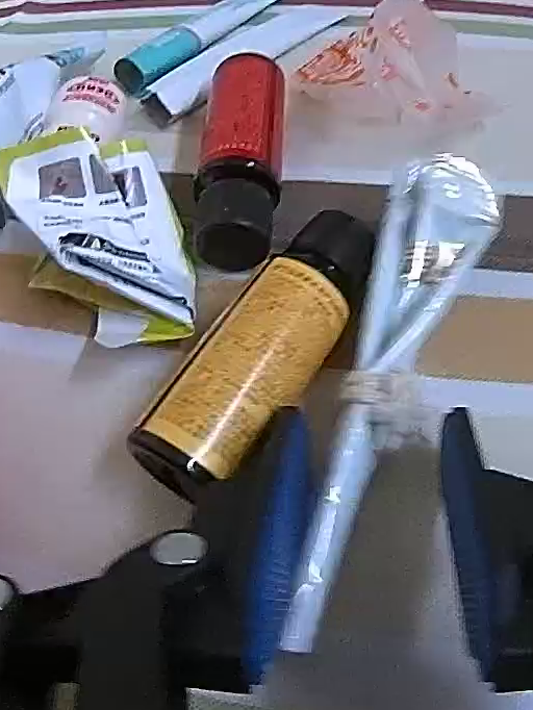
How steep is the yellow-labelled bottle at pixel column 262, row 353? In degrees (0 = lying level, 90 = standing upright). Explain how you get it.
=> Ends: lower column 160, row 481; upper column 365, row 225
Axis, upper to lower (right, down, forward): x=-0.56, y=0.71, z=-0.43
Up: x=-0.13, y=-0.54, z=-0.83
Result: 3 degrees
